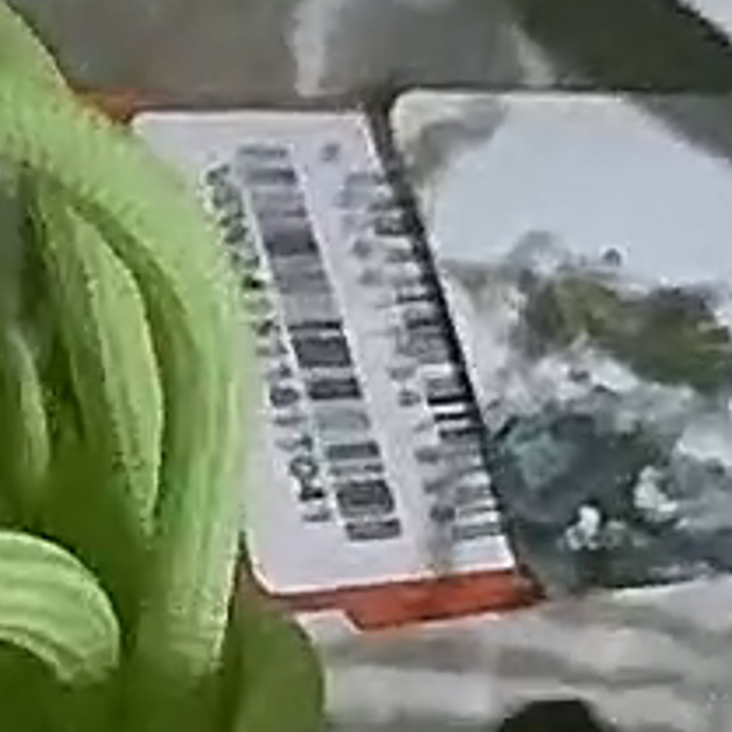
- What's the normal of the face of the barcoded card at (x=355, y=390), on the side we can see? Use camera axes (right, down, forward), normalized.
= (0.47, -0.42, -0.78)
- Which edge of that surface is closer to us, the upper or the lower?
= the lower edge
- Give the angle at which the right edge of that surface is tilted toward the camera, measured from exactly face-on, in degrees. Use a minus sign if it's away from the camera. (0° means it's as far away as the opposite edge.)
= -31
